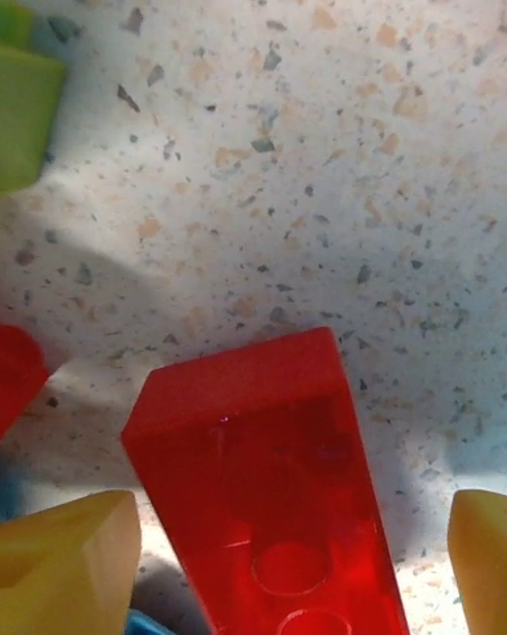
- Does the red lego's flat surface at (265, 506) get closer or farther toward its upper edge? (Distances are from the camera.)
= closer
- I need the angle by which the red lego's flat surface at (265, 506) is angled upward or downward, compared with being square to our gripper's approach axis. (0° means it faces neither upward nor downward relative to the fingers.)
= 2 deg up
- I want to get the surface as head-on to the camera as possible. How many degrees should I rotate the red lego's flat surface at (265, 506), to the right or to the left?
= turn it 3 deg left
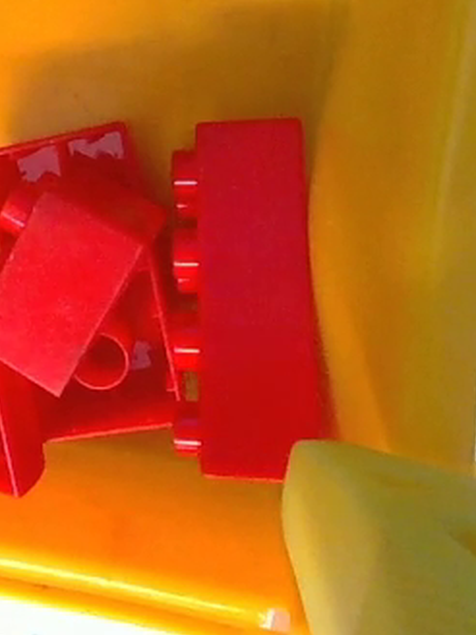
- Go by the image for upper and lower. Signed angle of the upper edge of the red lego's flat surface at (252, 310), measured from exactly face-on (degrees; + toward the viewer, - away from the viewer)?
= -6
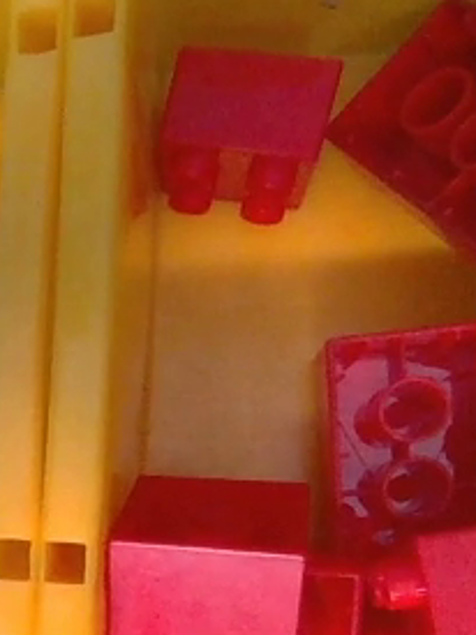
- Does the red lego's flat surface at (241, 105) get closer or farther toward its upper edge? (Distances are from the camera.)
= farther
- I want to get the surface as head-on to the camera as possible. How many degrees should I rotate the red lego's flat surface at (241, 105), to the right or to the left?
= turn it 8 deg left
